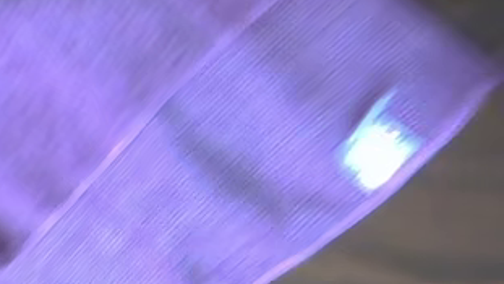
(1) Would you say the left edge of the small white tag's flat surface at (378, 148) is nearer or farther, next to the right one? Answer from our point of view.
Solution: nearer
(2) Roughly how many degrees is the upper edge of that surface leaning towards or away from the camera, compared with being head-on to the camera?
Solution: 0 deg
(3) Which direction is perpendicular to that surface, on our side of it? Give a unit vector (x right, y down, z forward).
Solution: [0.11, -0.02, -0.99]
